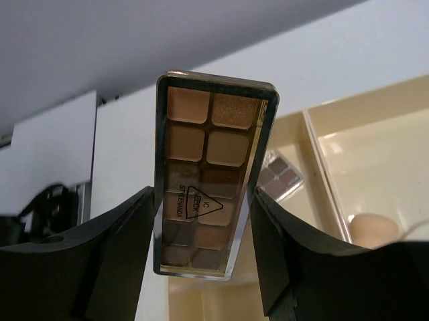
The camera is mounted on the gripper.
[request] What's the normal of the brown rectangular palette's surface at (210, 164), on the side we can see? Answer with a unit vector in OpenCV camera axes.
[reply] [-0.05, 0.50, -0.87]
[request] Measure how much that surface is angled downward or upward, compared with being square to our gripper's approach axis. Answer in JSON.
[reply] {"direction": "up", "degrees": 20}
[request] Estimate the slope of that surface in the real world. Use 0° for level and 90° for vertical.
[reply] 56°
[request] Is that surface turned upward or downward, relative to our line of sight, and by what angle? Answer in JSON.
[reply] {"direction": "down", "degrees": 31}
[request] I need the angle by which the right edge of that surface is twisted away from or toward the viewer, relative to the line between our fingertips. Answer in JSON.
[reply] {"direction": "toward", "degrees": 2}
